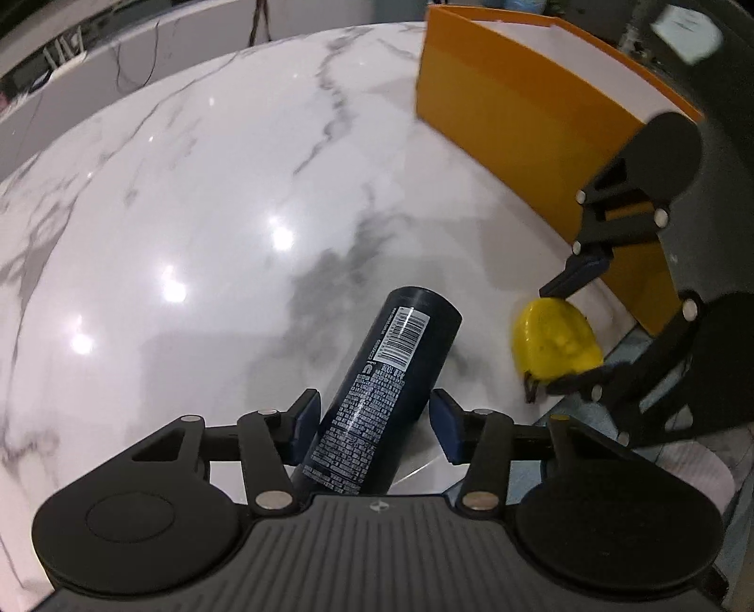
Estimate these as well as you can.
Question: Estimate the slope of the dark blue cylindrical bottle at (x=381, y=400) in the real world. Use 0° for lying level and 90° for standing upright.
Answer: 5 degrees

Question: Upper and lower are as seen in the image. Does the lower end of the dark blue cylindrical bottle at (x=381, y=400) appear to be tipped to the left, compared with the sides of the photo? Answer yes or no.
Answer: Yes

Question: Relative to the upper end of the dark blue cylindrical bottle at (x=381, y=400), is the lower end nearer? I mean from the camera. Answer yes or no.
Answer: Yes

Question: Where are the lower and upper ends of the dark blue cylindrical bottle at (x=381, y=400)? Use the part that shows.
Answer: (x=331, y=508) and (x=429, y=289)

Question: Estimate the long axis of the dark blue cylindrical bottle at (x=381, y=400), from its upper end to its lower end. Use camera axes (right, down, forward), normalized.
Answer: [-0.40, 0.83, -0.37]

